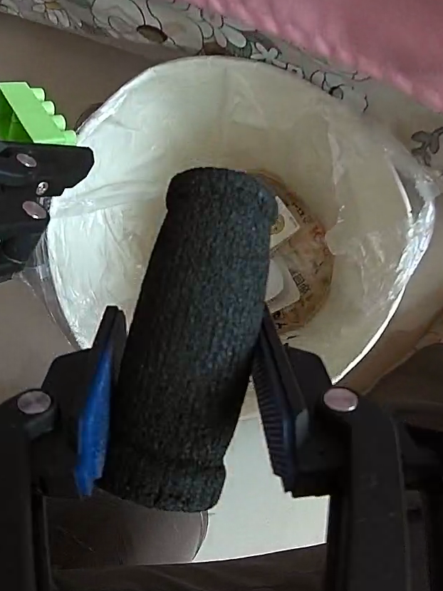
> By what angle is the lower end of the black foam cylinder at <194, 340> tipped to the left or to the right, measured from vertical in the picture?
14 degrees left.
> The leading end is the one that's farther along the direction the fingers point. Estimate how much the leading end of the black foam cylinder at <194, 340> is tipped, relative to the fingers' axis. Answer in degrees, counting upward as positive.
51
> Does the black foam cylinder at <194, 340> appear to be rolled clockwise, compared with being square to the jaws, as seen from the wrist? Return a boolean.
True
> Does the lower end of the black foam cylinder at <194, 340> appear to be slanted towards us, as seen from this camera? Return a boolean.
True
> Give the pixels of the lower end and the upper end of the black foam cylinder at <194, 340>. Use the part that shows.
<151, 507> and <232, 170>
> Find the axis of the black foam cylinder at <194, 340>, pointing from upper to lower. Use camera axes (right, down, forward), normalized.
x=-0.21, y=0.95, z=-0.25
